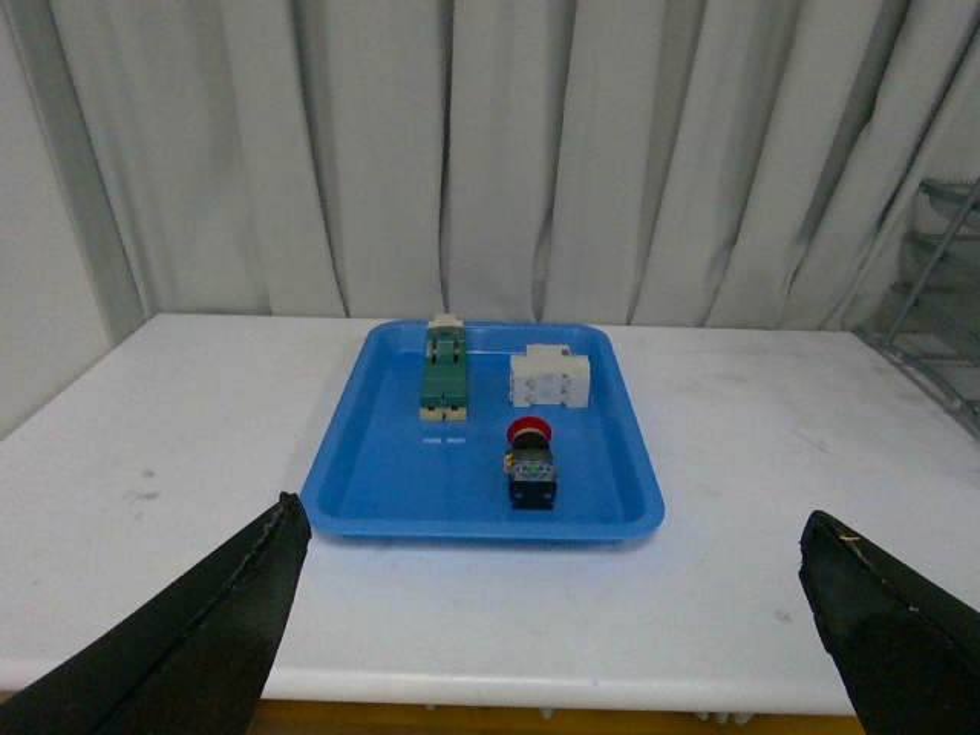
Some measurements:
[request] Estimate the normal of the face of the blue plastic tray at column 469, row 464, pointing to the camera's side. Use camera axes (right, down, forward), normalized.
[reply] x=0.01, y=-0.86, z=-0.51
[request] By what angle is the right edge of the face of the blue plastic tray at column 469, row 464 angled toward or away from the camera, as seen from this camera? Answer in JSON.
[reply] {"direction": "toward", "degrees": 1}
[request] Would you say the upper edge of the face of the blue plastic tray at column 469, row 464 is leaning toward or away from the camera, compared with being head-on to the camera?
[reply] Away
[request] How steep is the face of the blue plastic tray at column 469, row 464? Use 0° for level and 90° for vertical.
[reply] 1 deg
